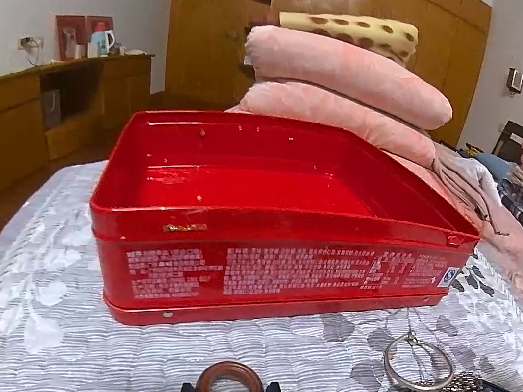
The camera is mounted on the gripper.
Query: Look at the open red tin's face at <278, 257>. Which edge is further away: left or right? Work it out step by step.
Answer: Normal (right, down, forward): [0.26, 0.44, -0.86]
Result: the right edge
